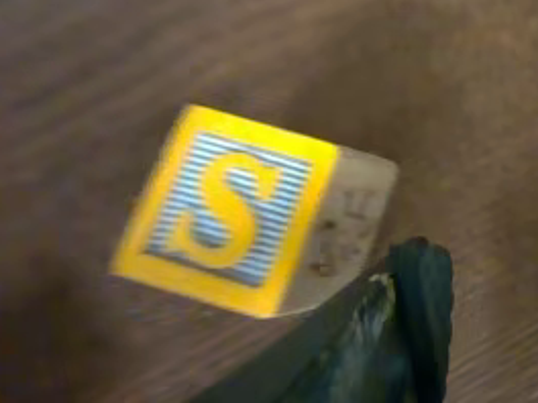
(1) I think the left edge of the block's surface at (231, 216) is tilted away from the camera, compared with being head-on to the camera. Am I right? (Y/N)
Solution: Y
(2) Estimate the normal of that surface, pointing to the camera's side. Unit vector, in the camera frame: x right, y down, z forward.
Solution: (-0.48, -0.08, -0.87)
